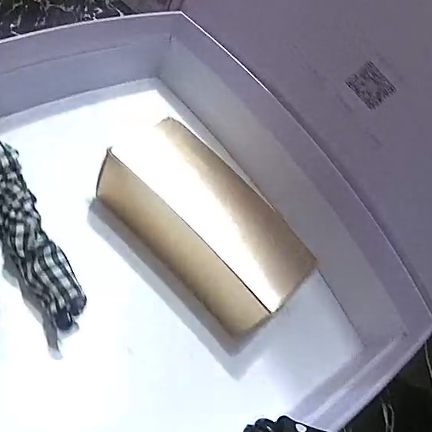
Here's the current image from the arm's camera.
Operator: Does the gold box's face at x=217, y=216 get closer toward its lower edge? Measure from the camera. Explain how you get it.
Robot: Normal (right, down, forward): (0.38, -0.50, -0.78)
Result: Yes.
